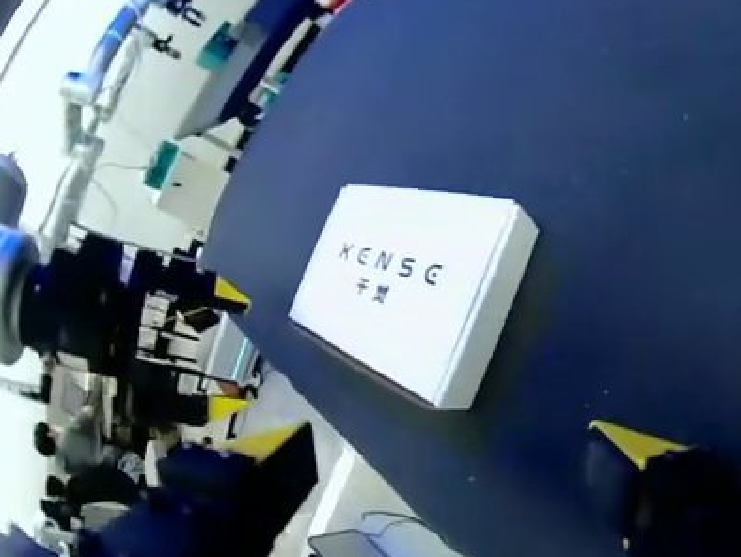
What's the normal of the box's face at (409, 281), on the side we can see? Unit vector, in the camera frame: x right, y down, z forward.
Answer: (-0.69, -0.32, -0.65)
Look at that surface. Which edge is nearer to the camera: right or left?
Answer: the right edge
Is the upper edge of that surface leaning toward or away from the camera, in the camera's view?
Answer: away from the camera
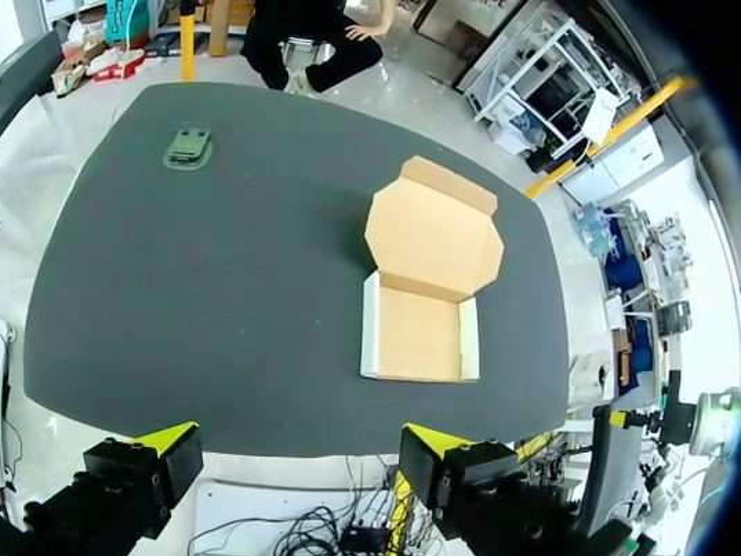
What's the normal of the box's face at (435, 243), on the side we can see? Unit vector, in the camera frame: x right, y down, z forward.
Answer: (0.36, 0.22, -0.91)
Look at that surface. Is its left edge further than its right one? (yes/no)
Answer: no
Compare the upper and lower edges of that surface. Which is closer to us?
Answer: the upper edge
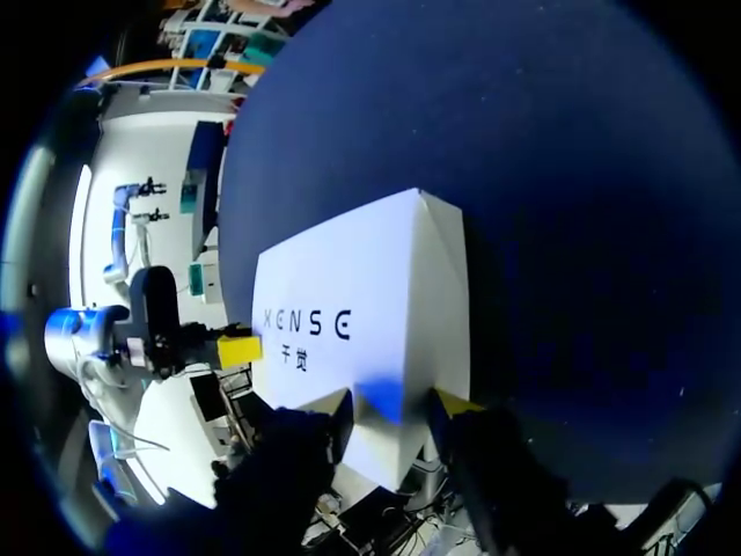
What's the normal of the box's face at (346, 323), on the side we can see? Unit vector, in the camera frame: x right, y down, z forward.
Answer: (-0.69, -0.15, -0.71)
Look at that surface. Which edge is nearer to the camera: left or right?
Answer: the right edge
